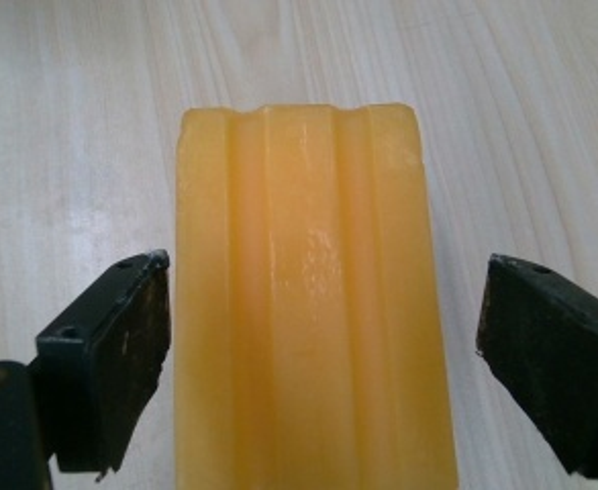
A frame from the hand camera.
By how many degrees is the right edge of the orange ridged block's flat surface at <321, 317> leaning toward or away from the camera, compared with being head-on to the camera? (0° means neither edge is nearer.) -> 5° away.
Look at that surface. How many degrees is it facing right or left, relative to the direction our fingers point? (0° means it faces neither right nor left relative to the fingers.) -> 0°.
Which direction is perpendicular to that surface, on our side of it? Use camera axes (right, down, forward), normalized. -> (0.05, -0.21, -0.98)
